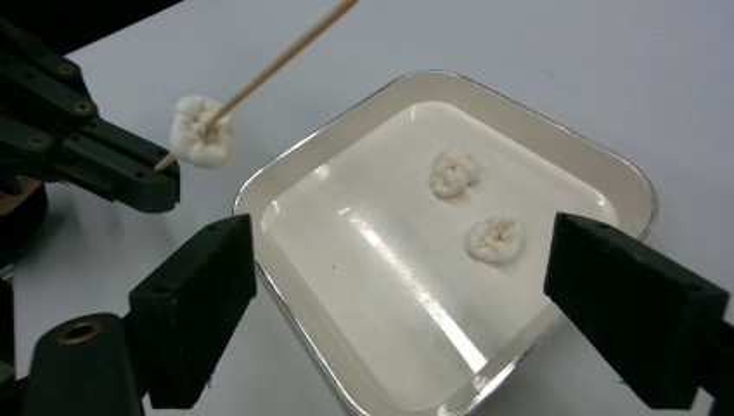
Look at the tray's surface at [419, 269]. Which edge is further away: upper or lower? the upper edge
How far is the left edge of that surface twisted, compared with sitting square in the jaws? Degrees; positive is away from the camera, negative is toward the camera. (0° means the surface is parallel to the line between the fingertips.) 13
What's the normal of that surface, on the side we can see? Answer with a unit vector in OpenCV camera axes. (-0.21, -0.59, -0.78)
